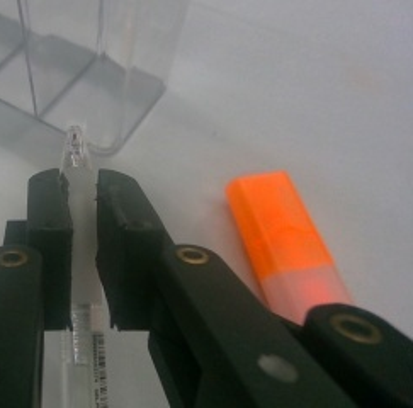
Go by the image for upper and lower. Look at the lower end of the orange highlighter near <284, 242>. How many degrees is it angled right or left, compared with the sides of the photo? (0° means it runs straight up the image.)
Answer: 24° right.
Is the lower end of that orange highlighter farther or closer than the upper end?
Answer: Closer.
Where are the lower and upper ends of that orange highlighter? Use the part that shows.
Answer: <318, 320> and <252, 172>
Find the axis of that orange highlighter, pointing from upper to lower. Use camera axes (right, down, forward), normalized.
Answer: [0.29, 0.87, -0.40]
